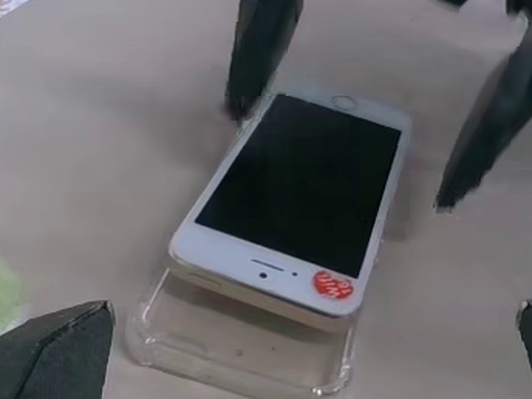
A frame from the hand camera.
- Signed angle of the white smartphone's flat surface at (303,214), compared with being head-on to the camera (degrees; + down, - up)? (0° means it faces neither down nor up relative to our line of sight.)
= -50
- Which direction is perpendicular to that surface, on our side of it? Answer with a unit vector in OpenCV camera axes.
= [0.17, -0.76, -0.62]
